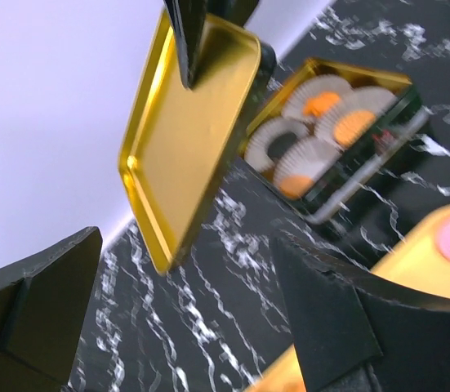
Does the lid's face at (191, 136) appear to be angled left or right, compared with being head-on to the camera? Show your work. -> Normal (right, down, forward): x=-0.81, y=-0.07, z=-0.58
Result: left
